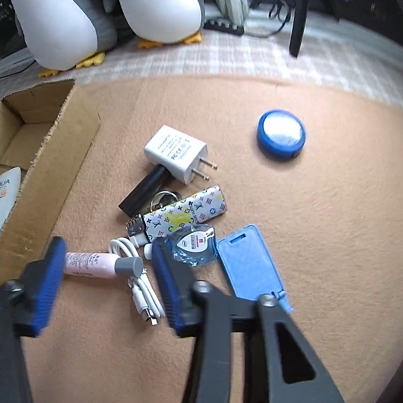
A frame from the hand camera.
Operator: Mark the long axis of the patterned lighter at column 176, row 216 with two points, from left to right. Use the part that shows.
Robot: column 128, row 234 and column 224, row 197
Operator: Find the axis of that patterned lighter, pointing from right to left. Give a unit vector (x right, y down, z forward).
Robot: [-0.93, 0.36, -0.10]
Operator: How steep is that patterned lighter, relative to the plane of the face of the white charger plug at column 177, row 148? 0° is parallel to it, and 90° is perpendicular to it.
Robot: 1°
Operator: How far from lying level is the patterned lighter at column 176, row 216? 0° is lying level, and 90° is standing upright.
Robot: 0°
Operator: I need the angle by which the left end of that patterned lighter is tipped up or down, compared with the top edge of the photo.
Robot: down by 21°
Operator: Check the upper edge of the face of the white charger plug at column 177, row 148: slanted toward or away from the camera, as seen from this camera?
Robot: away
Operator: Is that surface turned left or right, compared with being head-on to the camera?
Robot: left
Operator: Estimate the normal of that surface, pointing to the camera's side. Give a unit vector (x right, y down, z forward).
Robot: [-0.07, -0.39, -0.92]
